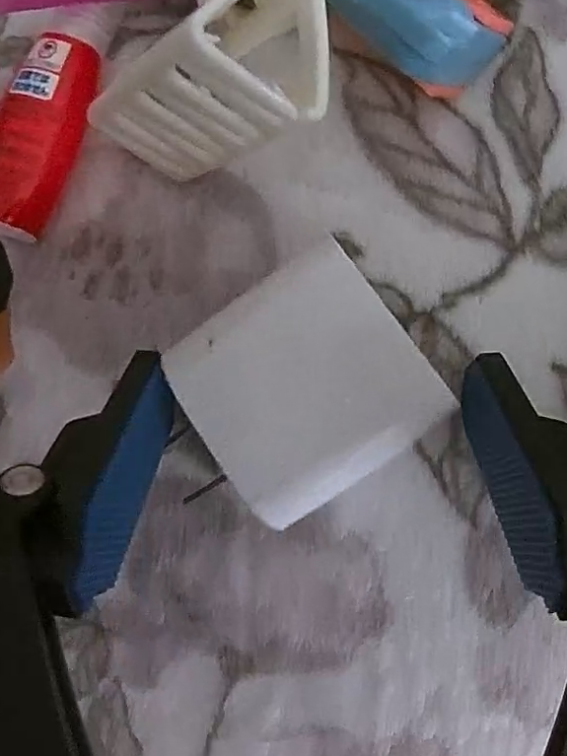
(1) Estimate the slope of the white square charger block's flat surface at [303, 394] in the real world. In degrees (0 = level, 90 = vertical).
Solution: 2°
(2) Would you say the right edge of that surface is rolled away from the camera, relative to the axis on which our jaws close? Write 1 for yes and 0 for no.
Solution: 0
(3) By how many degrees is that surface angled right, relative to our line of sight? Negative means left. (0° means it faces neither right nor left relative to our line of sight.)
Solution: -10
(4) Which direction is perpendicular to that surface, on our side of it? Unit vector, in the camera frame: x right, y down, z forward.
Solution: (-0.21, 0.04, -0.98)
